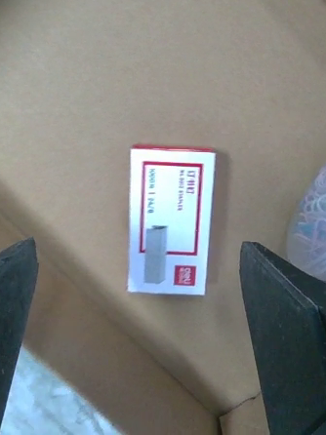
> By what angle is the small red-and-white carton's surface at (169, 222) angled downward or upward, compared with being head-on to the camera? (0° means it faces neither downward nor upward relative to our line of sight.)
15° down
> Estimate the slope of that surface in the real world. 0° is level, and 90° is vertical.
1°
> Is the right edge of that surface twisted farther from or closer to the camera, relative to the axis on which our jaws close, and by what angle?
2° closer
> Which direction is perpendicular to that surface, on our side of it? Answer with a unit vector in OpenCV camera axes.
[-0.02, 0.25, -0.97]
